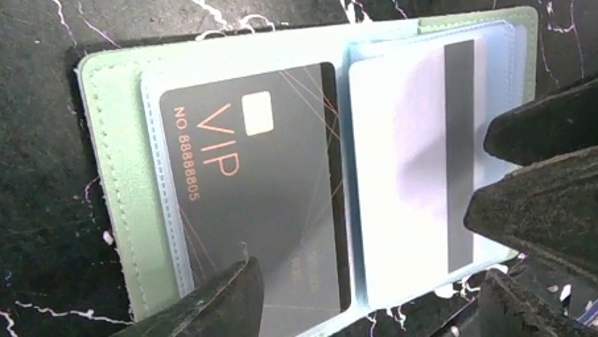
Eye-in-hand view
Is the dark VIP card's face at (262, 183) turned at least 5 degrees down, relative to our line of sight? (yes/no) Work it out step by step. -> Normal (right, down, forward): [0.48, 0.25, -0.84]
Result: yes
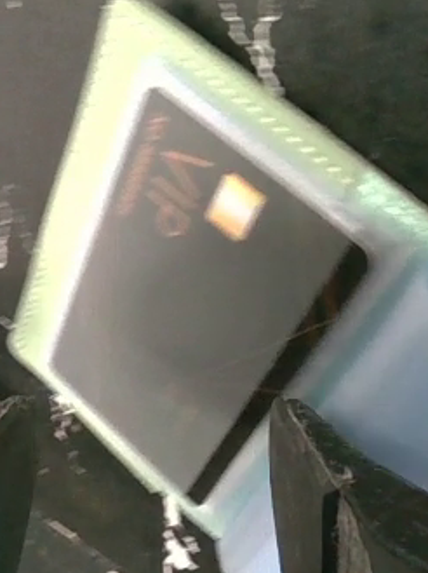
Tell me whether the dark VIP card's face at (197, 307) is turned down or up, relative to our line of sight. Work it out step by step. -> Normal (right, down, forward): [-0.60, 0.32, -0.74]
Result: down
